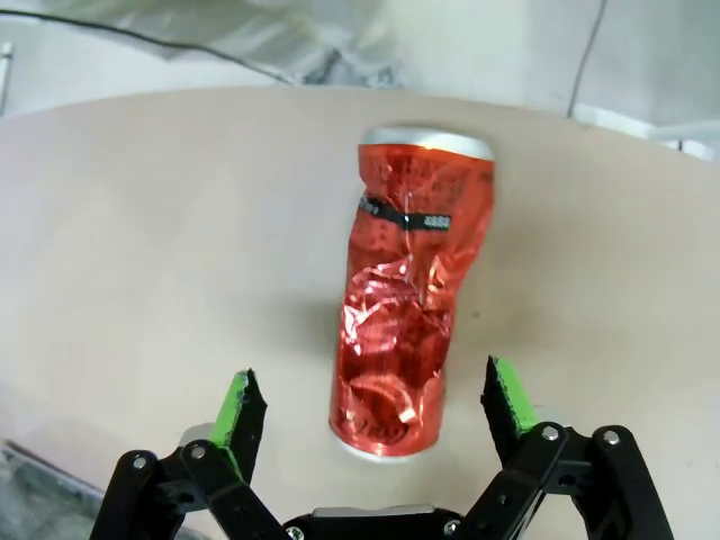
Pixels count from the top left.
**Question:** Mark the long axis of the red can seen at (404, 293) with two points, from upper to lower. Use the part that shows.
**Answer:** (430, 129) and (373, 457)

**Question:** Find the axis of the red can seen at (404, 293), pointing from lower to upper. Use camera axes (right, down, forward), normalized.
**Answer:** [0.14, -0.96, -0.22]

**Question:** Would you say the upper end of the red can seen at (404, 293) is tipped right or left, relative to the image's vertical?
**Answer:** right

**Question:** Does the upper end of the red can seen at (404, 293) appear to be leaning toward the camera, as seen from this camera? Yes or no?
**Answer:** yes

